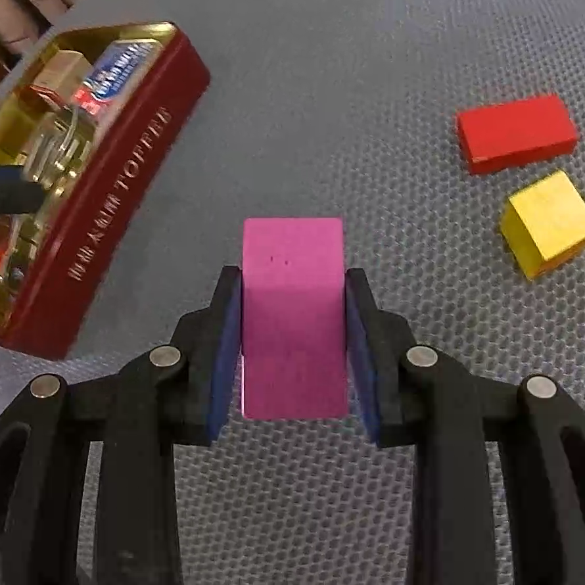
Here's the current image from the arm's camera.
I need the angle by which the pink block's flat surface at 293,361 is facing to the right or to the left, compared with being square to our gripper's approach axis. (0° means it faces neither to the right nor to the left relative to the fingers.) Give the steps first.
Normal (right, down, forward): x=-0.03, y=0.02, z=-1.00
Fingers: x=0.00, y=-0.52, z=0.85
Result: 2 deg left

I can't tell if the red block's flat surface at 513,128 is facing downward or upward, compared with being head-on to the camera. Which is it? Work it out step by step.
Normal (right, down, forward): x=-0.30, y=-0.20, z=-0.93
Result: Up

